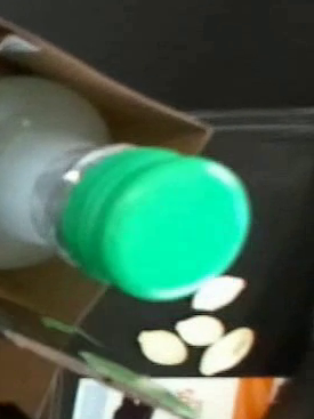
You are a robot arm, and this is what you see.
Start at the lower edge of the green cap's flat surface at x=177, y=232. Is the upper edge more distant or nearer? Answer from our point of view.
nearer

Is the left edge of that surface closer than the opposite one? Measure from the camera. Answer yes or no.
yes

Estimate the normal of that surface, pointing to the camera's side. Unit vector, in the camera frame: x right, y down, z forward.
(0.30, 0.30, -0.90)

